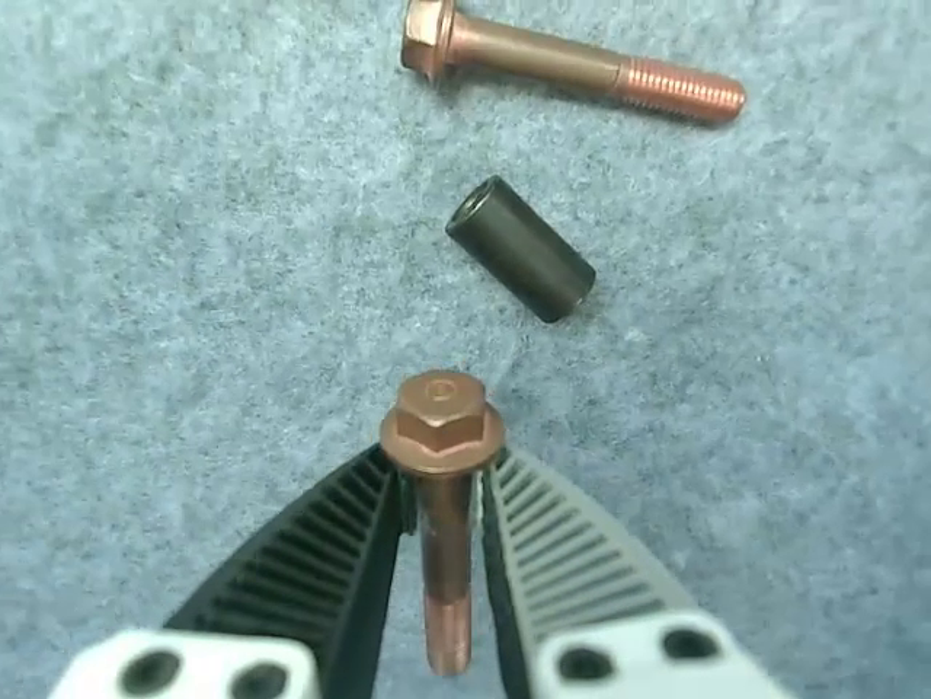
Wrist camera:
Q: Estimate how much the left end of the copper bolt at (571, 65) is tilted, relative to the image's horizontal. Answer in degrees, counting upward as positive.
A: 13
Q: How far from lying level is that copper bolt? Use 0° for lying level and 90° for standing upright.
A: 6 degrees.
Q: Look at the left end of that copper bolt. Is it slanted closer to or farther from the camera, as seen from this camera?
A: Closer.
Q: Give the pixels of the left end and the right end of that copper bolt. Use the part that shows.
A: (404, 25) and (743, 106)
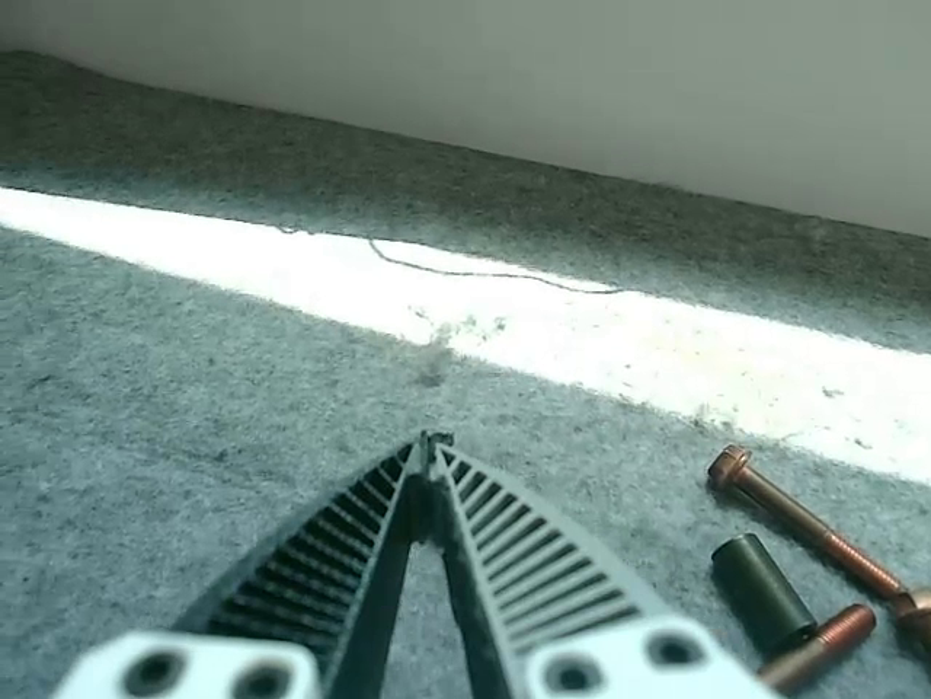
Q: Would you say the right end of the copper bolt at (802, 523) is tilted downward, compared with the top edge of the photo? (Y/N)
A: Y
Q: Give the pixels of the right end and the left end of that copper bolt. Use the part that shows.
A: (899, 596) and (716, 458)
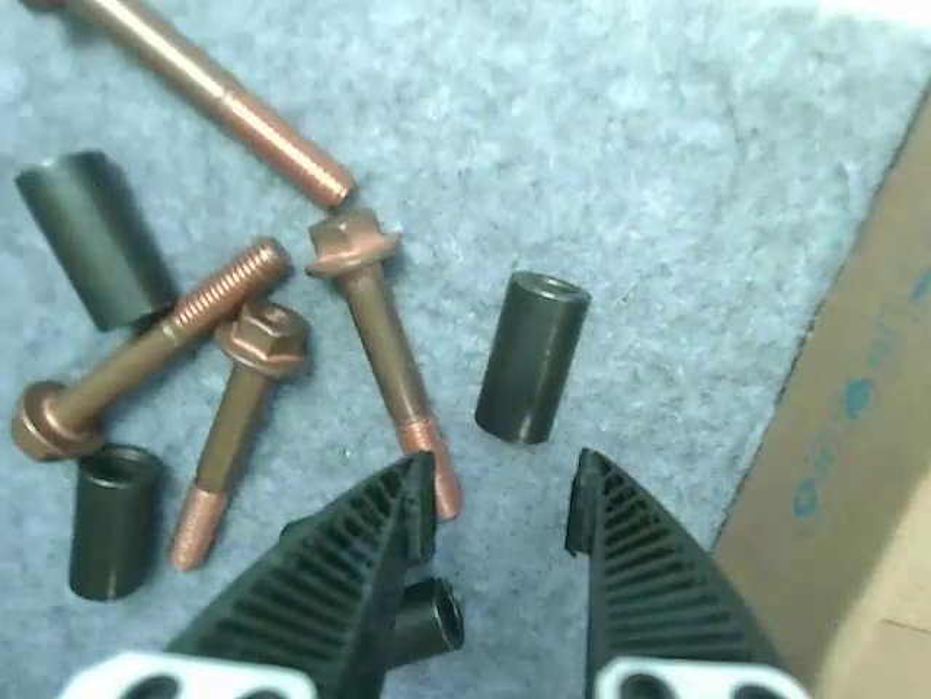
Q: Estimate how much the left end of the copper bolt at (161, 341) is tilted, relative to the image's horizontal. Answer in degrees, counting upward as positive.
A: -38
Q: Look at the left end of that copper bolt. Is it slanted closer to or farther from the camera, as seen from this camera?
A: Farther.
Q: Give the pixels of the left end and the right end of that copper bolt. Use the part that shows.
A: (22, 451) and (281, 247)
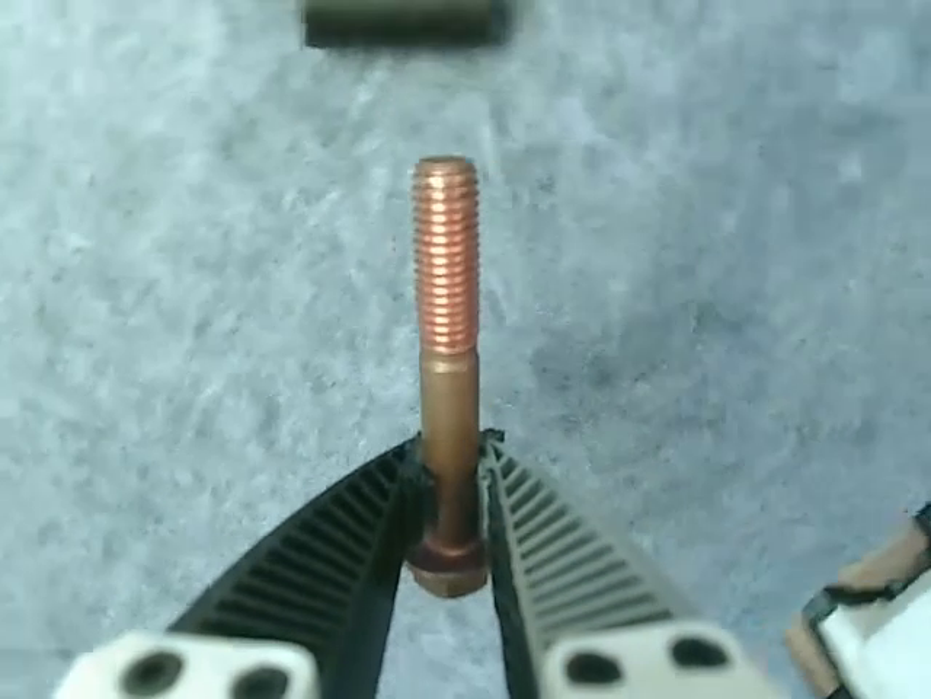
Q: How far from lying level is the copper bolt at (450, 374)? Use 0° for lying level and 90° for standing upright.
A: 4 degrees.
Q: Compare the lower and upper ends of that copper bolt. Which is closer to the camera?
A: Upper.
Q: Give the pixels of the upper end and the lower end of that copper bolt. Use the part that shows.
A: (448, 157) and (452, 596)
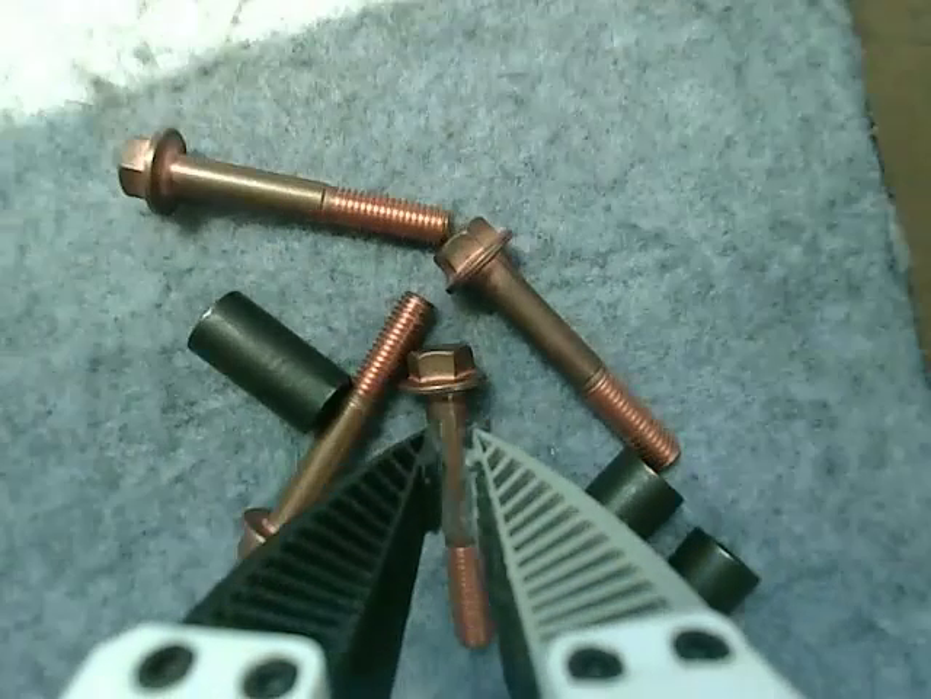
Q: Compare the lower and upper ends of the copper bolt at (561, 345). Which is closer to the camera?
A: Upper.
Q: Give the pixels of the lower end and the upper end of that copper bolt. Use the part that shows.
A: (671, 463) and (456, 233)
